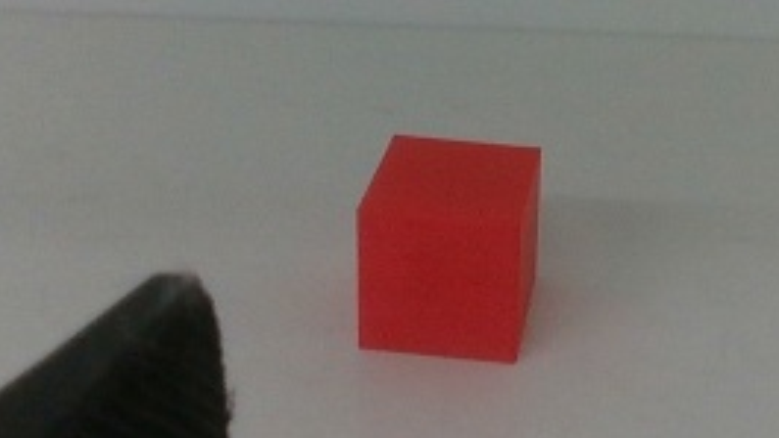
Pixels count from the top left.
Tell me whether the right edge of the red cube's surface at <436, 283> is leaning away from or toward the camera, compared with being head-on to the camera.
toward
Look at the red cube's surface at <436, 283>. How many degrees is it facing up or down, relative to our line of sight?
34° down
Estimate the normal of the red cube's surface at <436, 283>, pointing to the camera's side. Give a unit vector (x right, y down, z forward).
[-0.21, 0.50, -0.84]
